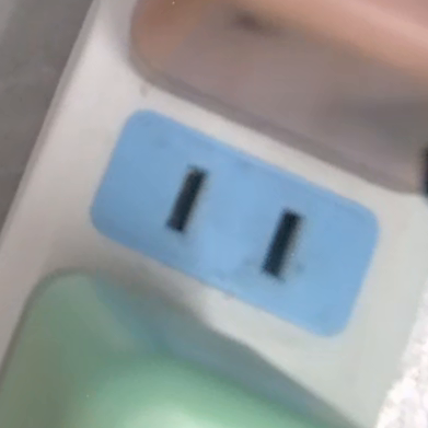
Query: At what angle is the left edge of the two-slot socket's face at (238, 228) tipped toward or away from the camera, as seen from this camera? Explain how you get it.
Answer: Normal (right, down, forward): x=0.21, y=0.07, z=-0.98
Result: 14° toward the camera.
